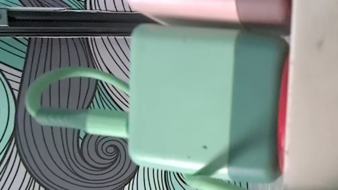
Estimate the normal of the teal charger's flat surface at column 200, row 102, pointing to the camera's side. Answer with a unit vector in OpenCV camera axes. [-0.57, -0.09, -0.82]
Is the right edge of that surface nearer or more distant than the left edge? Nearer
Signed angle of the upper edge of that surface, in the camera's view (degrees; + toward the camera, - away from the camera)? -5
